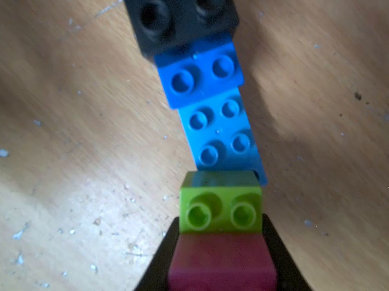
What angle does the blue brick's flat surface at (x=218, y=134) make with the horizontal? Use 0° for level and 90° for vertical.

3°

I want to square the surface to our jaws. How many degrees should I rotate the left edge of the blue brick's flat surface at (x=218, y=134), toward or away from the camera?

turn it away from the camera by 4°

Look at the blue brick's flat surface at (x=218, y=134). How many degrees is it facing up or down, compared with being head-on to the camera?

down by 10°

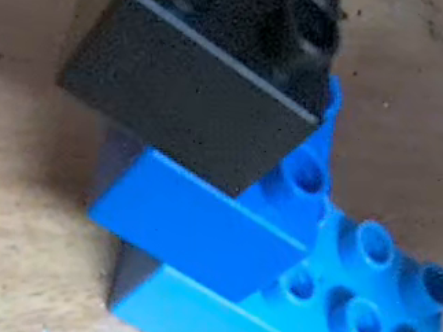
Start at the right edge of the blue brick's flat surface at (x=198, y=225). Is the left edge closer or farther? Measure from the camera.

farther

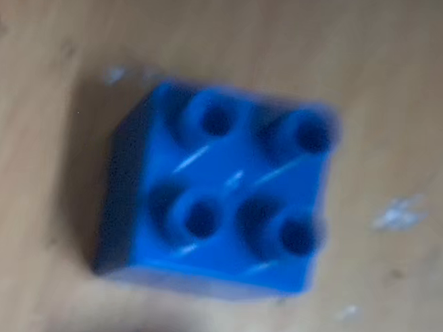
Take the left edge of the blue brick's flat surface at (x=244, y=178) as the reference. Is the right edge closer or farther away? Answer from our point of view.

farther away

